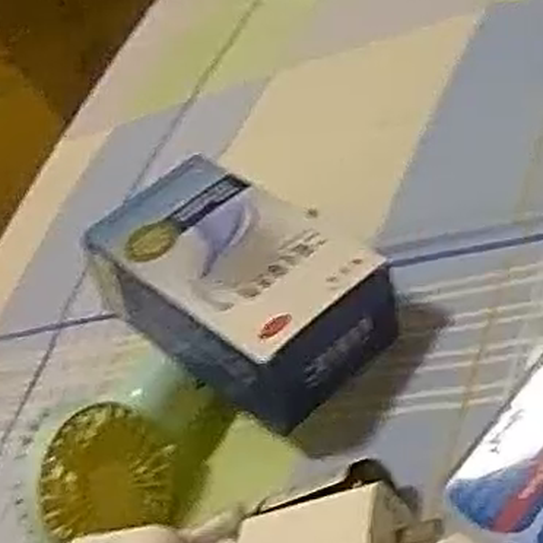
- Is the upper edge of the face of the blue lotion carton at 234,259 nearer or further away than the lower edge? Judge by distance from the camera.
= Further away
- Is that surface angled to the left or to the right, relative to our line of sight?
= Left
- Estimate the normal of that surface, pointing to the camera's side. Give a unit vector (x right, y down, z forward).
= x=-0.21, y=-0.74, z=-0.64
